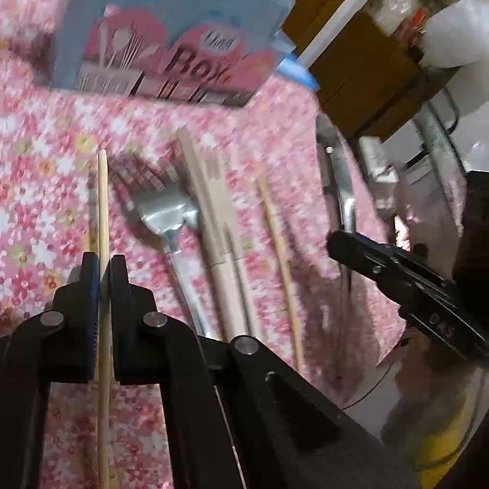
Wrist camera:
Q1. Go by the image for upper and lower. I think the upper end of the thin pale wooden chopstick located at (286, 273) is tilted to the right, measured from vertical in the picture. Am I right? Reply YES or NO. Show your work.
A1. Ends: upper (258, 174); lower (300, 373)
Result: NO

